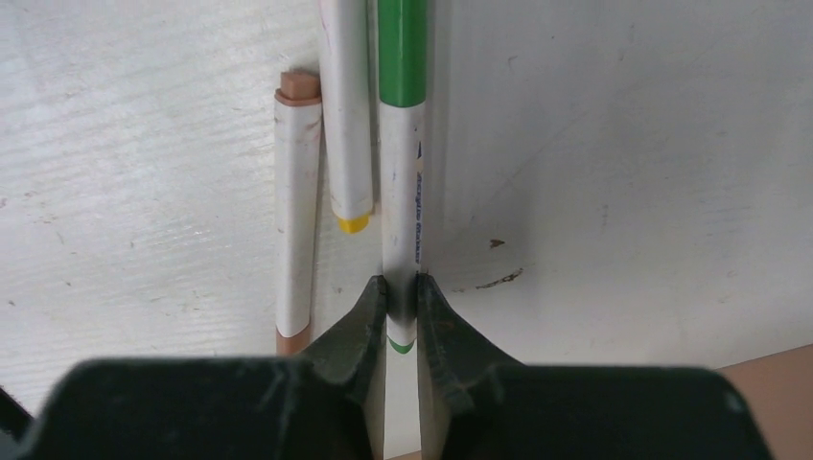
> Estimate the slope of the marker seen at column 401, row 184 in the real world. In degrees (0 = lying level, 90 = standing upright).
2 degrees
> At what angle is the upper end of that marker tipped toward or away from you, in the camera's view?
31 degrees toward me
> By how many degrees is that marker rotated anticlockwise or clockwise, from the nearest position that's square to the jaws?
1 degree clockwise
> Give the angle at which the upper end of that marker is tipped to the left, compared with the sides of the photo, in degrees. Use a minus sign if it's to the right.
-1
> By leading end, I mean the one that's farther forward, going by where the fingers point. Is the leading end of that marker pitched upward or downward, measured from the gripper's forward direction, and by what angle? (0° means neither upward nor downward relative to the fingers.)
73 degrees upward
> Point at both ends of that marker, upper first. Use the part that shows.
column 404, row 0 and column 399, row 353
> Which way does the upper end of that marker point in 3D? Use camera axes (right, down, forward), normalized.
[0.02, -0.84, -0.54]
